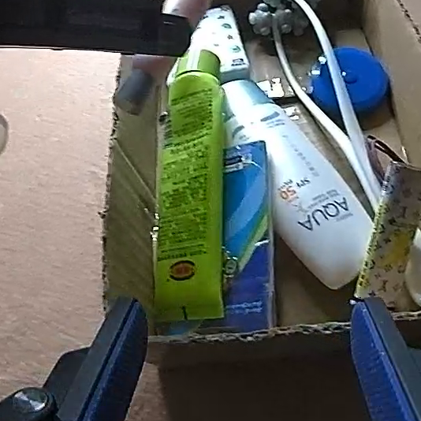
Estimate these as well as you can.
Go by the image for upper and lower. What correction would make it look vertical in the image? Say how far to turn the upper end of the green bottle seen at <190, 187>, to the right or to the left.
Turn it left by 3 degrees
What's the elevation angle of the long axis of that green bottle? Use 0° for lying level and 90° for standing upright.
13 degrees
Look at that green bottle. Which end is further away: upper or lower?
Upper
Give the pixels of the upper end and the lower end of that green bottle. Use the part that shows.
<198, 50> and <185, 325>
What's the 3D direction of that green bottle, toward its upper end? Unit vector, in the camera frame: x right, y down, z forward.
(0.03, -0.96, 0.29)
